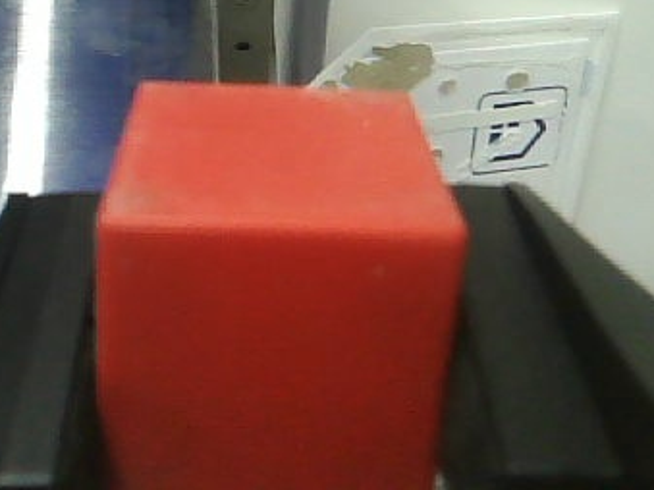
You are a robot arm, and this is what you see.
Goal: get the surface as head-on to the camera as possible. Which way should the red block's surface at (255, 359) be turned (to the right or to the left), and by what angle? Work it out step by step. Normal (right, down, forward): [0.12, 0.54, -0.83]
Result: Turn it left by 4 degrees.
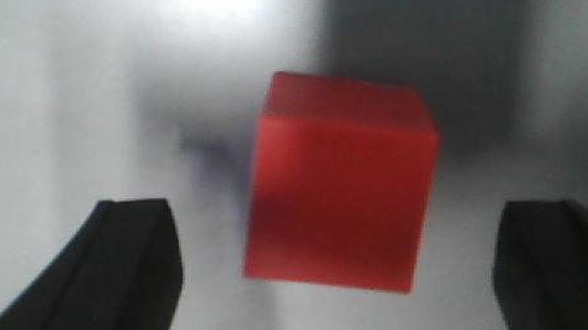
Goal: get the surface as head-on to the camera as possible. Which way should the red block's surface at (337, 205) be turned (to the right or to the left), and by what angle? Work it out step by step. Normal (right, down, forward): [-0.10, 0.35, -0.93]
Result: Turn it right by 2 degrees.
